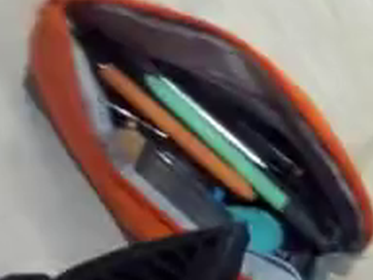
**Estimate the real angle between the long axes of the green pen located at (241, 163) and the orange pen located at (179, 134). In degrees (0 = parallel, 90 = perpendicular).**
5 degrees

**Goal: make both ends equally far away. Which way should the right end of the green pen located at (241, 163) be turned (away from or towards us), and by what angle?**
turn it away from us by 9 degrees

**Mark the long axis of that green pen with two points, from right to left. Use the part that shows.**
(328, 246) and (148, 74)

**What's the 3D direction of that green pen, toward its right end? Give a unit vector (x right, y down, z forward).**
x=0.69, y=0.69, z=-0.23

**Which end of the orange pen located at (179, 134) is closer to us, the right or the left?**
the right end

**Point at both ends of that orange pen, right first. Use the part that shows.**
(253, 199) and (99, 65)

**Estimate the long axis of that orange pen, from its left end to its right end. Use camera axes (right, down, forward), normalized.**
x=0.73, y=0.67, z=-0.14

